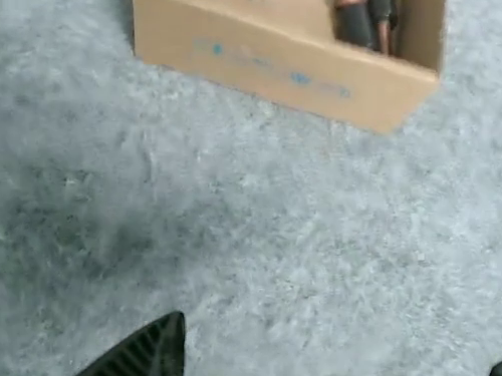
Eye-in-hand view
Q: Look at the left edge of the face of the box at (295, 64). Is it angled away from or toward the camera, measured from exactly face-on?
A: Away.
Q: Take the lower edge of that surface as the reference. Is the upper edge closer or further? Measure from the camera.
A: Closer.
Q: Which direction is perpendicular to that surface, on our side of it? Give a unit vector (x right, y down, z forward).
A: x=-0.21, y=0.88, z=-0.43
